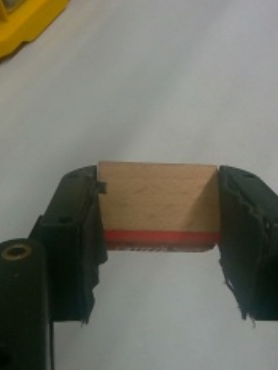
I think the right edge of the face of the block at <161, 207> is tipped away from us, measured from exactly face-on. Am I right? yes
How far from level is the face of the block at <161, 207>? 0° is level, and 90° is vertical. 6°
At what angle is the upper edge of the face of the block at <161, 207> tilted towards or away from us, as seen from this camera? 15° away from us
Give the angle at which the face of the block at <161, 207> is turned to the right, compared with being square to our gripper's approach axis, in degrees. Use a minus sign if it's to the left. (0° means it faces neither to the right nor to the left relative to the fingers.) 3
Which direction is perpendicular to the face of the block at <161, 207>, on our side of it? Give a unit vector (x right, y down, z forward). (0.08, -0.31, -0.95)
